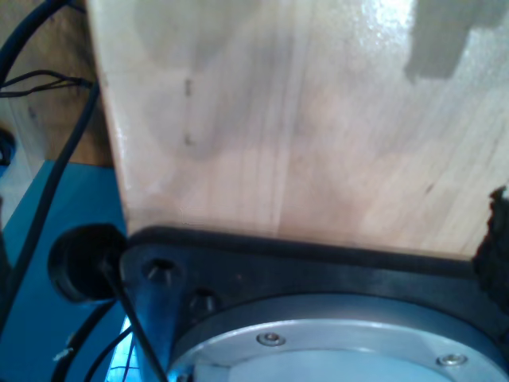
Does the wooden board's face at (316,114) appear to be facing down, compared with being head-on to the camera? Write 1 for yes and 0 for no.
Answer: 1
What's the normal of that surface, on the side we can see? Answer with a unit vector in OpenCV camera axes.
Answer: x=-0.08, y=0.68, z=-0.73
